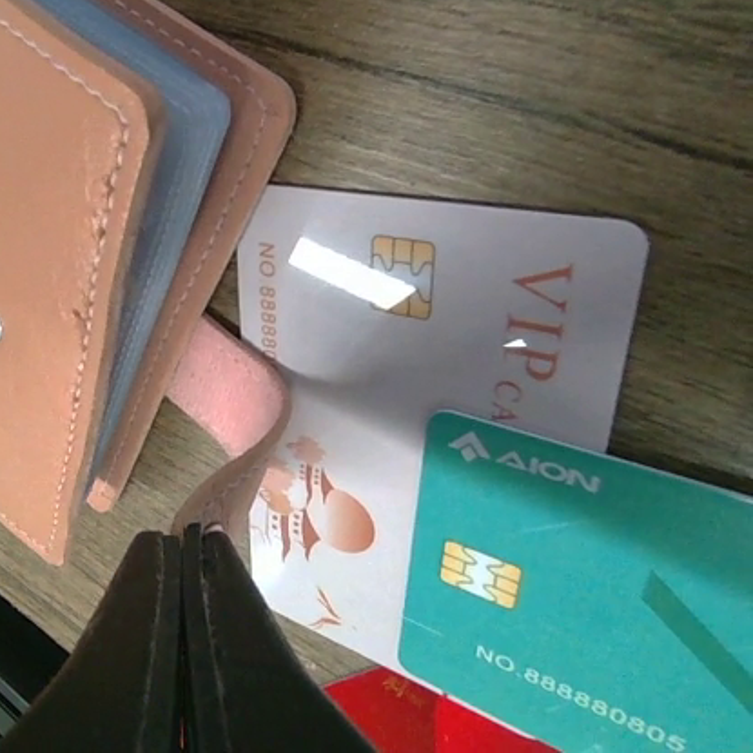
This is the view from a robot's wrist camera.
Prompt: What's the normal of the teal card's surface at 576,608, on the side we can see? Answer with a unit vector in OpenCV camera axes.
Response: x=-0.39, y=0.43, z=-0.81

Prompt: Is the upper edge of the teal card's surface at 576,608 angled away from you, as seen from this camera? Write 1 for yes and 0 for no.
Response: 0

